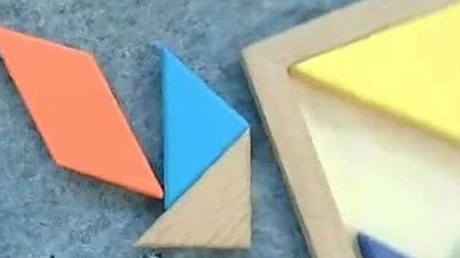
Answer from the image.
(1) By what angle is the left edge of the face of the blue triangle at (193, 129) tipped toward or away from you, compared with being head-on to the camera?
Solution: 3 deg toward me
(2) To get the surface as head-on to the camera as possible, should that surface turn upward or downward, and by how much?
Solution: turn it 4 deg downward
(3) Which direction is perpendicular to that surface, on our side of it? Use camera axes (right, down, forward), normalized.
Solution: [0.11, -0.08, -0.99]
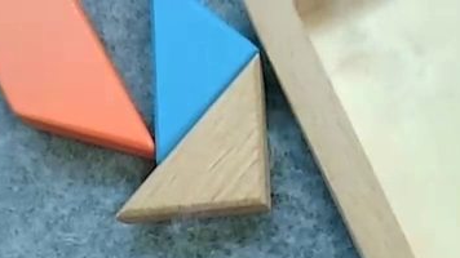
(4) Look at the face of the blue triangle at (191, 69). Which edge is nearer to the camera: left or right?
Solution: the right edge
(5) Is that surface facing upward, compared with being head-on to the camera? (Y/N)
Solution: Y
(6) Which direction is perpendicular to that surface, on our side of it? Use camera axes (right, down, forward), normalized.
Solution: [-0.19, -0.35, -0.92]
